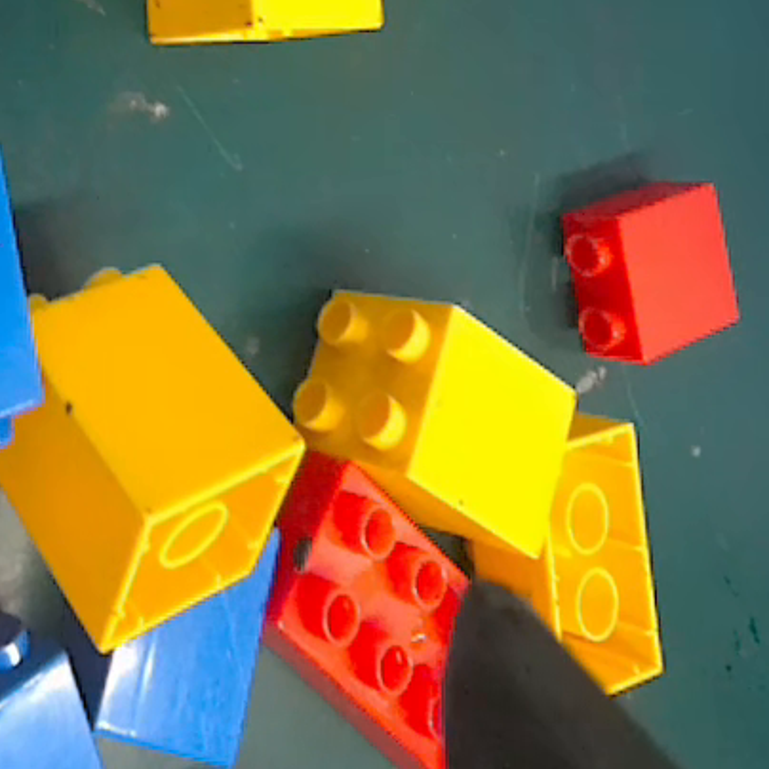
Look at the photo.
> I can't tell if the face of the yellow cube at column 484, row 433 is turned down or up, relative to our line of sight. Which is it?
down
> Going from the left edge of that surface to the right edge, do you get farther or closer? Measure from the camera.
farther
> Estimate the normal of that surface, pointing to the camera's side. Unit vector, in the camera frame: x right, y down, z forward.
x=0.71, y=0.13, z=-0.69
